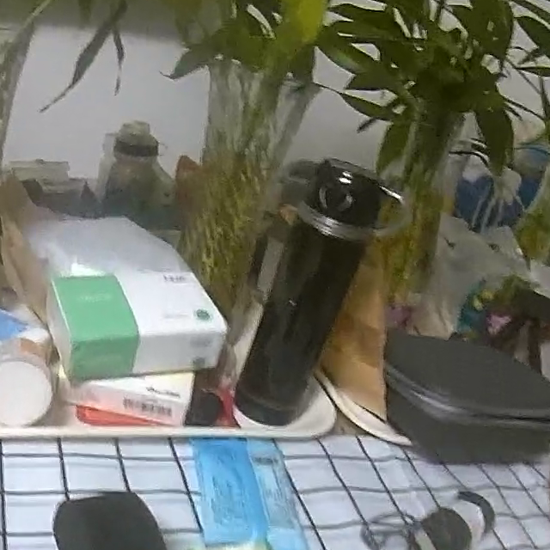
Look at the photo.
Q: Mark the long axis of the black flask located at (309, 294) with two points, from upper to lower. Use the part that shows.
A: (360, 168) and (256, 420)
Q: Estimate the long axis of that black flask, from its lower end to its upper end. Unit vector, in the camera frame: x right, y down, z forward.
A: [0.33, -0.88, -0.34]
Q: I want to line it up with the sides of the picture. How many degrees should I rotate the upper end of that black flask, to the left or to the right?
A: turn it 23° to the left
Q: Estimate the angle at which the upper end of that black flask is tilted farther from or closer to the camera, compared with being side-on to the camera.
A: 21° closer to the camera
